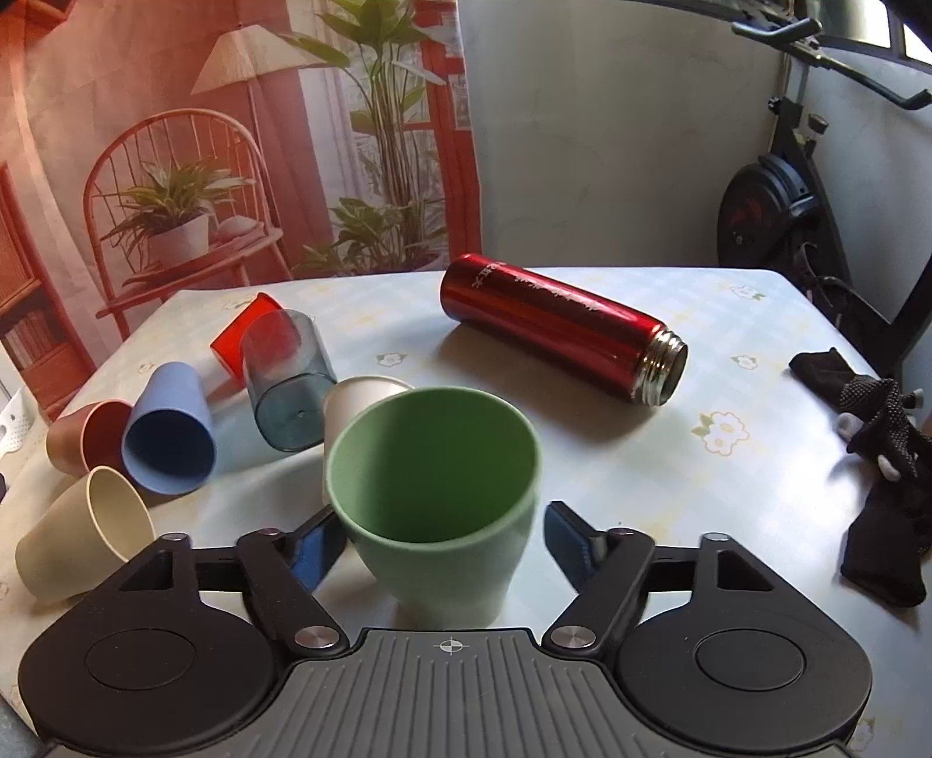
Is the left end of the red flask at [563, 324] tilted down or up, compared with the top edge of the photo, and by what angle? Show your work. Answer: Ends: left [444, 275]; right [679, 380]
Result: Up by 24°.
